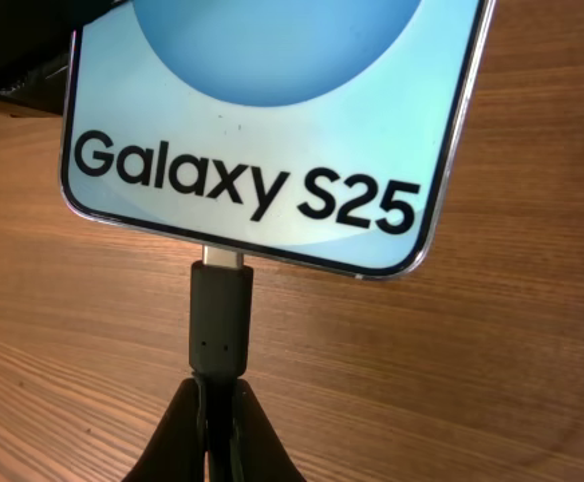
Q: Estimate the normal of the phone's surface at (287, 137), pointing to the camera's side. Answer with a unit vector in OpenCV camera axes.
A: x=-0.07, y=0.05, z=-1.00
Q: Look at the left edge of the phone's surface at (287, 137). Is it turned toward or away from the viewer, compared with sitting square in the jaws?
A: Away from the viewer.
